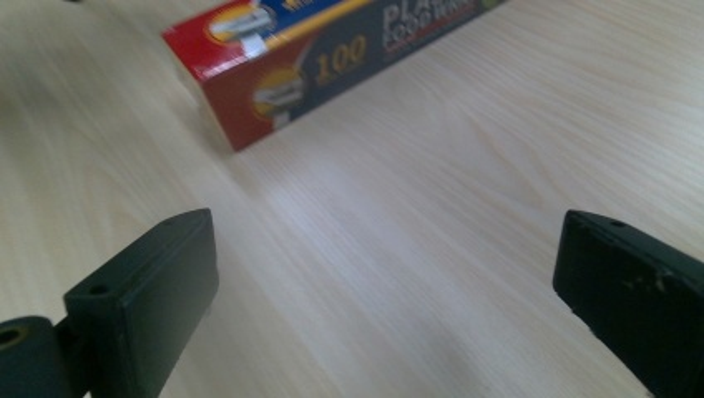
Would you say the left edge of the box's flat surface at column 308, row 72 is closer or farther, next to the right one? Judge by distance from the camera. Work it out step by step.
Normal (right, down, forward): x=0.61, y=0.64, z=-0.46
Result: Closer.
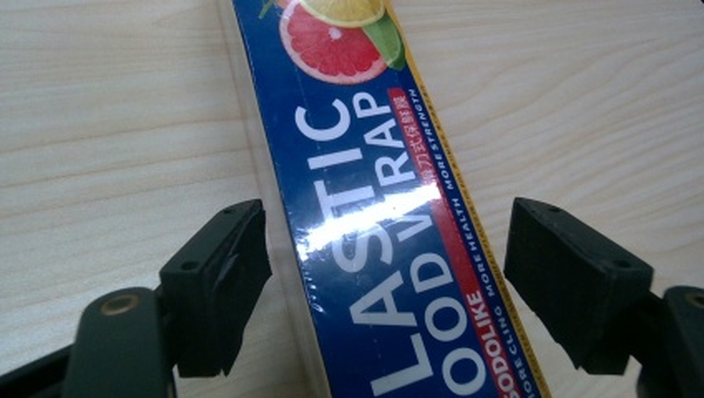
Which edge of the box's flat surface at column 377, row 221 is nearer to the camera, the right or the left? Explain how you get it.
Normal (right, down, forward): x=0.18, y=-0.33, z=-0.92
Result: Left.
